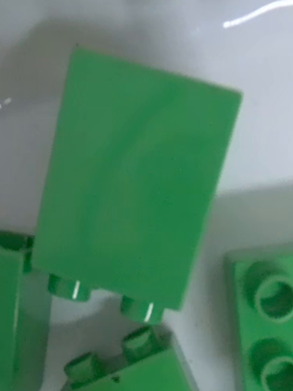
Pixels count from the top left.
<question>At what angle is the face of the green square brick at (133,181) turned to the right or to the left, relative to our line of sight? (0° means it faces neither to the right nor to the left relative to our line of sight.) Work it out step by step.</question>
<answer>Normal (right, down, forward): [-0.04, 0.04, -1.00]
Result: left by 4°</answer>
